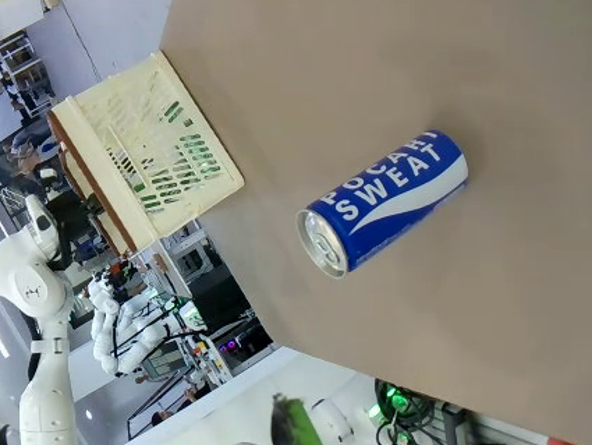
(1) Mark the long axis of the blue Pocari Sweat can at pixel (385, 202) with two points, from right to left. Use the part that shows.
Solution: (459, 147) and (311, 256)
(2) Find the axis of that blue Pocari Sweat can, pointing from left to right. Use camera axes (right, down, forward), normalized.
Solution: x=0.76, y=-0.51, z=0.40
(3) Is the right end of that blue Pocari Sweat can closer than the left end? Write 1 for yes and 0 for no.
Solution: 0
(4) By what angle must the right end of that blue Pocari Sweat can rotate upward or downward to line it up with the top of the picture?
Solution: Turn it 36° downward.
